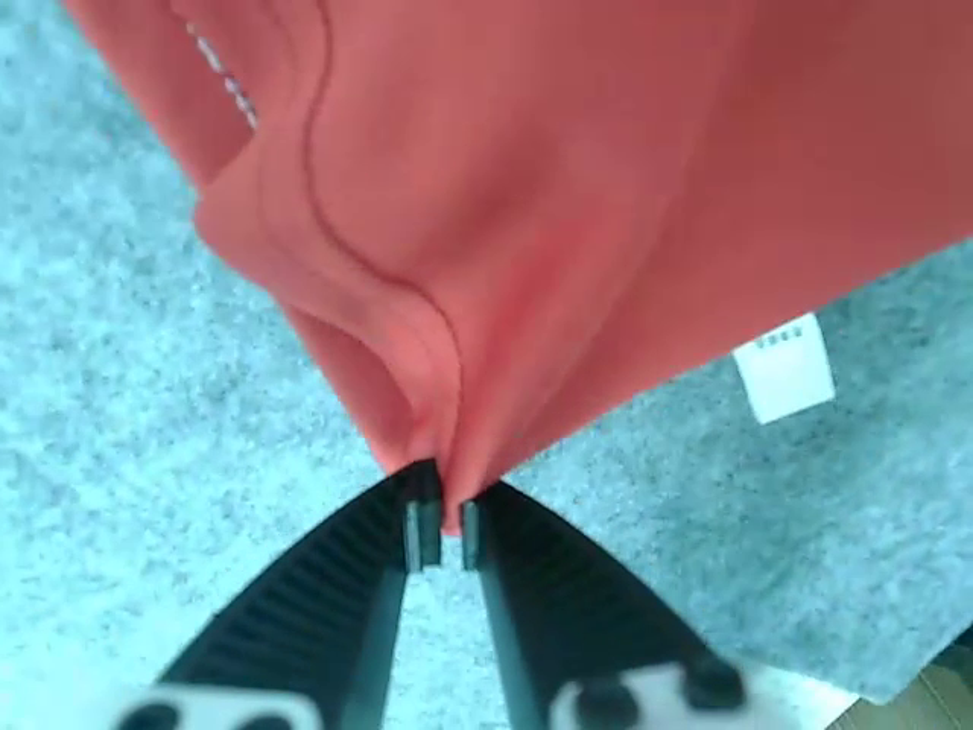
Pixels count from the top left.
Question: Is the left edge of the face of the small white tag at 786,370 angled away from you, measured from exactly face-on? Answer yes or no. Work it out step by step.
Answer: Normal (right, down, forward): x=0.18, y=0.61, z=-0.77
Result: no

